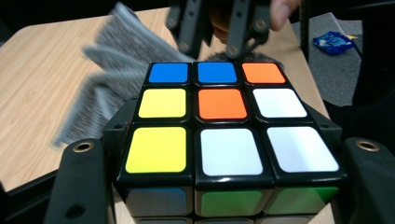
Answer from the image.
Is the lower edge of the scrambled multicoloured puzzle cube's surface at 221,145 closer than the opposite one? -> yes
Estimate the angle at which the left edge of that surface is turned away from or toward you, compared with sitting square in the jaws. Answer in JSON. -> {"direction": "none", "degrees": 0}
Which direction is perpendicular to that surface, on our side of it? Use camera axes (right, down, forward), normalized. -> x=0.00, y=-0.70, z=-0.71
